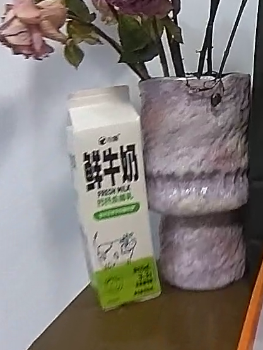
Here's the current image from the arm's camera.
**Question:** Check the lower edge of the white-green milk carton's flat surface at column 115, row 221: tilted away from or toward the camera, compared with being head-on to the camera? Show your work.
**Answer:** Normal (right, down, forward): x=0.24, y=0.14, z=-0.96
Result: Away from the camera.

